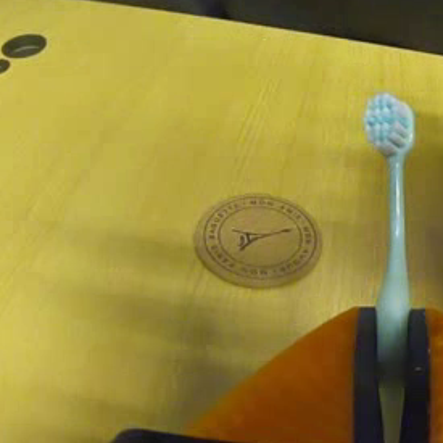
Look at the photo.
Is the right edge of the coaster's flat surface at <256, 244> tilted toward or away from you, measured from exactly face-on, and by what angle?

3° away

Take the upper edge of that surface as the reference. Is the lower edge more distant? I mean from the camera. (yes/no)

no

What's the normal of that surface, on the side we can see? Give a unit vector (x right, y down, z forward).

x=0.00, y=-0.63, z=-0.78

